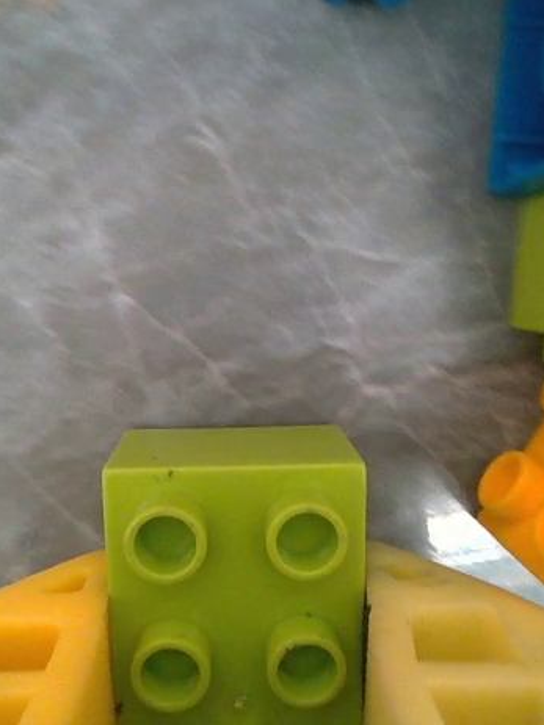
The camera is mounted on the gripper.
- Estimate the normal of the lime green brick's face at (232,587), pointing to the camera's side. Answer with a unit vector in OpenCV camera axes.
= (0.06, 0.12, -0.99)
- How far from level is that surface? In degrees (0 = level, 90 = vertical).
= 1°
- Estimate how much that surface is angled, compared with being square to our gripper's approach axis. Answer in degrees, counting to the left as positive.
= -2
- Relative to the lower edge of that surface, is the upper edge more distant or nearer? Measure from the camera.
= Nearer
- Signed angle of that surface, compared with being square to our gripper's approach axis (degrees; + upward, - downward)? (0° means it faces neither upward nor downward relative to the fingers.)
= 20
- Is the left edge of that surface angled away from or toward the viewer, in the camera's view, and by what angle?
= 0°
